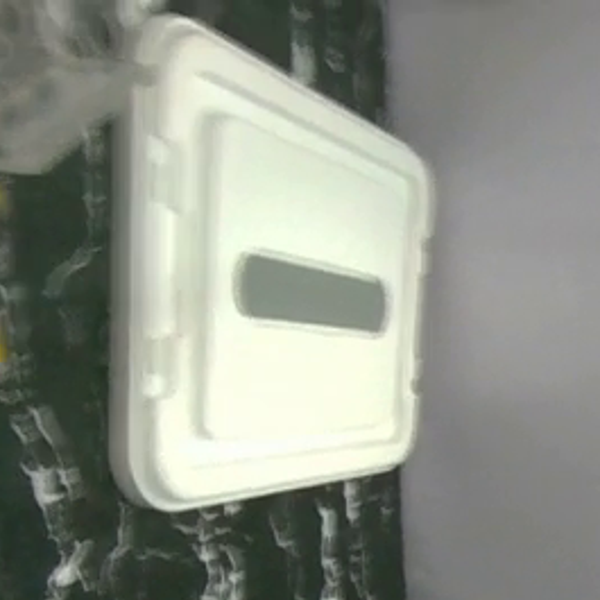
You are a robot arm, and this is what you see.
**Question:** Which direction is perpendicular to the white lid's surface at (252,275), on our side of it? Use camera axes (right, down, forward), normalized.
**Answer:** [0.87, 0.08, -0.49]

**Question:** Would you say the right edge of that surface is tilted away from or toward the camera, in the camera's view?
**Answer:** away from the camera

